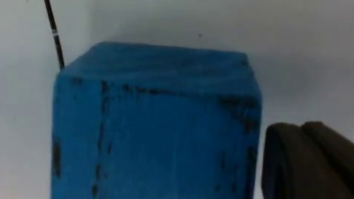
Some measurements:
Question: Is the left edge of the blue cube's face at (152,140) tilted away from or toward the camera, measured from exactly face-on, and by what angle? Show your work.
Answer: Normal (right, down, forward): x=-0.13, y=0.25, z=-0.96
Result: 11 deg away

